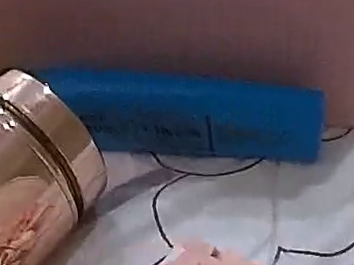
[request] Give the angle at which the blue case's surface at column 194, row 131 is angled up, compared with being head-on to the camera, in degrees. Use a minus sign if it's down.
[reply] -41
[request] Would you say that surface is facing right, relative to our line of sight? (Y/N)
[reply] N
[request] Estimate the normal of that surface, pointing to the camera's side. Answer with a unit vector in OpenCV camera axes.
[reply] x=-0.18, y=0.65, z=-0.74
